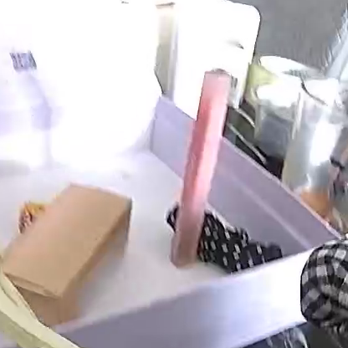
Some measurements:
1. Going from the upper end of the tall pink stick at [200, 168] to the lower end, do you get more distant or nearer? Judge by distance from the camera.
More distant.
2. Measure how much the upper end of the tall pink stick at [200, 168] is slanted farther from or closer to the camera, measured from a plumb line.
0°.
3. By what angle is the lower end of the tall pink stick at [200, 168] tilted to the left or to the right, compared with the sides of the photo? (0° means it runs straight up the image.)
To the left by 12°.
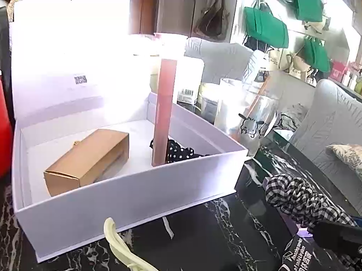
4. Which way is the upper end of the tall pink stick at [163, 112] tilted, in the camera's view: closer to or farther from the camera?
Closer to the camera.
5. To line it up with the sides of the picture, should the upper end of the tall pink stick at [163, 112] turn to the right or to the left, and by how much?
Turn it to the left by 6°.
